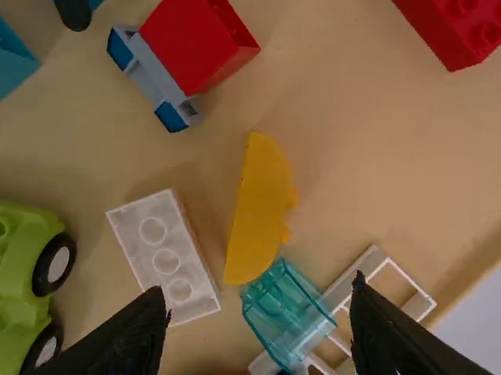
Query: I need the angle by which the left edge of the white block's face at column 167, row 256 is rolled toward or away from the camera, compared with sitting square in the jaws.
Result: toward the camera by 6 degrees
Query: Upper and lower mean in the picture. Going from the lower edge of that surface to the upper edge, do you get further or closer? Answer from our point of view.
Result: closer
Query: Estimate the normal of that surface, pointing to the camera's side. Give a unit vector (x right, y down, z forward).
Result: [0.08, 0.09, -0.99]
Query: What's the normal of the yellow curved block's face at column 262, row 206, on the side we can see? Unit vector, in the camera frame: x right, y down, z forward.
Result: [0.08, 0.10, -0.99]
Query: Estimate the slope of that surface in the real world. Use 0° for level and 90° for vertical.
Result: 5 degrees
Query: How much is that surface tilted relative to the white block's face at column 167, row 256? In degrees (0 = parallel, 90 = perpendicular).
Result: 1 degree
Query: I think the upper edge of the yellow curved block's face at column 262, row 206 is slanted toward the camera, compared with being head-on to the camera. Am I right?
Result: yes
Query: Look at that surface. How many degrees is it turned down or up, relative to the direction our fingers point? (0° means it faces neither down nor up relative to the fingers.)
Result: up by 20 degrees
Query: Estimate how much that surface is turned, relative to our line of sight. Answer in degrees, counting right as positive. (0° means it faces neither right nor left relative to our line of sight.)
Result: 7
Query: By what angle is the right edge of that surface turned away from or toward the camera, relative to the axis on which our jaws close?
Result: away from the camera by 6 degrees
